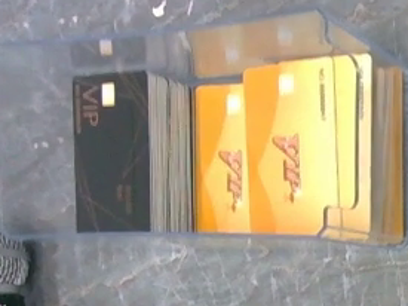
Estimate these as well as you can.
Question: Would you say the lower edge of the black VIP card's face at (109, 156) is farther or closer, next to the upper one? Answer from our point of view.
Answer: Closer.

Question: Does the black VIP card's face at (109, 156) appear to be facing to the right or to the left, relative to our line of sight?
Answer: Left.

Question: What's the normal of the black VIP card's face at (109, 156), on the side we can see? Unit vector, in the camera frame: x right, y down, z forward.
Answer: x=-0.72, y=-0.18, z=-0.67

